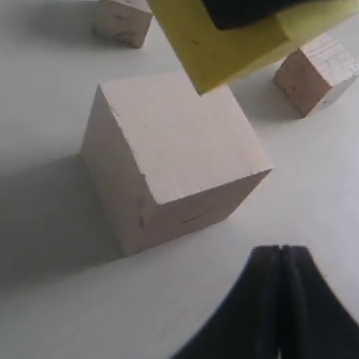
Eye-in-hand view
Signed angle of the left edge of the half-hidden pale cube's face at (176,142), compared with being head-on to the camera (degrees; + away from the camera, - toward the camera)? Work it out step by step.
Normal (right, down, forward): (0.29, -0.47, -0.83)
Result: -20

